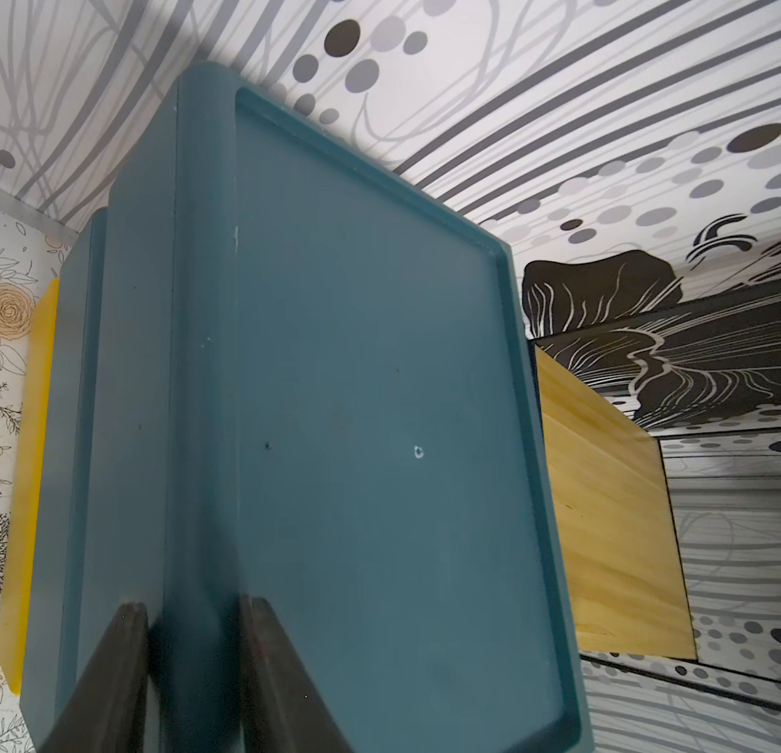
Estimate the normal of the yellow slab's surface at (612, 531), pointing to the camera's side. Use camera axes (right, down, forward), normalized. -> (0.83, -0.21, -0.51)
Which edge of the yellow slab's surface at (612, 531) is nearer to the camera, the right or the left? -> the left edge
